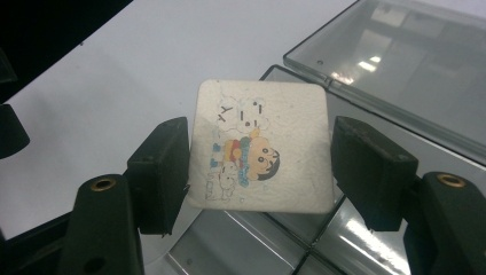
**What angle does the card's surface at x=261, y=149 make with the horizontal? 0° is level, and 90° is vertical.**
15 degrees

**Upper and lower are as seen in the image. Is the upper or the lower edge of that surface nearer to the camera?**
lower

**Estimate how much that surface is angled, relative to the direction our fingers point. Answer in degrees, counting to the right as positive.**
1

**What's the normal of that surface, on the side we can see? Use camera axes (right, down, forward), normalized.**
x=0.02, y=-0.31, z=-0.95

